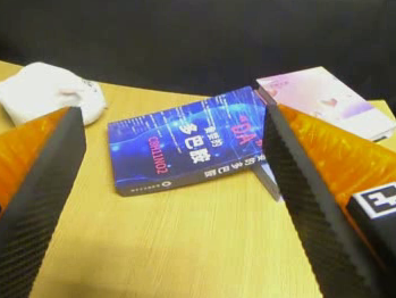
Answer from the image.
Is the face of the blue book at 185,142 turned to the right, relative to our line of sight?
No
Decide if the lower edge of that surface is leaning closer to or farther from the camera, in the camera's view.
Closer to the camera
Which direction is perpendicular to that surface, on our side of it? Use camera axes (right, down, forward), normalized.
x=-0.18, y=-0.59, z=-0.79
